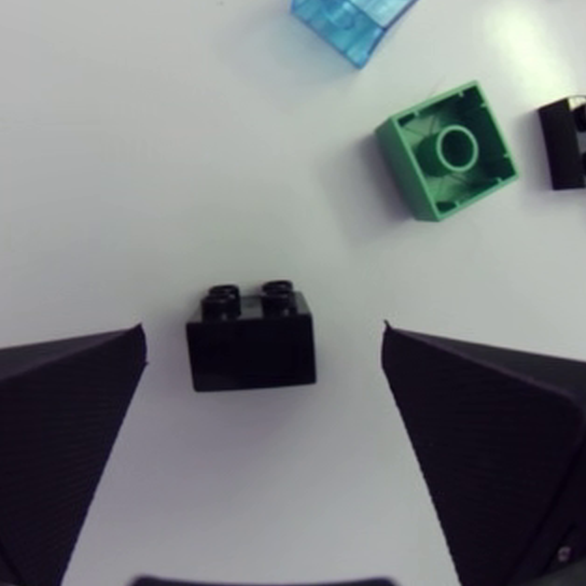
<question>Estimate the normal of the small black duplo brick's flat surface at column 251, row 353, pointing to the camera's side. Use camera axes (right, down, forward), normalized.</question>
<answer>x=0.03, y=0.19, z=-0.98</answer>
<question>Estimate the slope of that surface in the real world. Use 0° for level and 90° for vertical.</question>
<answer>2 degrees.</answer>
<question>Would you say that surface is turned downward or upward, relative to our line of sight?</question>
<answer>Down.</answer>
